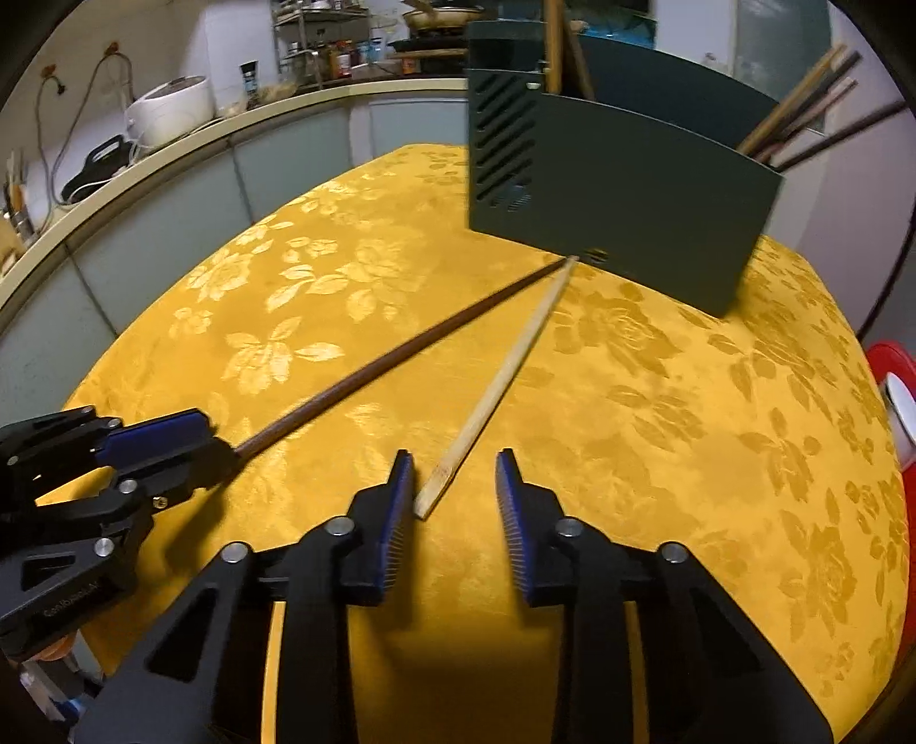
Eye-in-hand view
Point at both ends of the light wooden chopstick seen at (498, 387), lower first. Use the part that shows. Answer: (415, 515) and (575, 256)
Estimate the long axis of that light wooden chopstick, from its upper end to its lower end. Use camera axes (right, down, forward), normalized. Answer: [-0.49, 0.66, -0.57]
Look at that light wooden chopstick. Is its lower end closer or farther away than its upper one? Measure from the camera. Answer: Closer.
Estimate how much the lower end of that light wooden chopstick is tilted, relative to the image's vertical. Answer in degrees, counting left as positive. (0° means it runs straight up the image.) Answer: 32
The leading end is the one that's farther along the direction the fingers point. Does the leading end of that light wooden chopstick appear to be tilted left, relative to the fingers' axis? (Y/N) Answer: N
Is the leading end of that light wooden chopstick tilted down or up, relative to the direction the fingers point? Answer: Up.
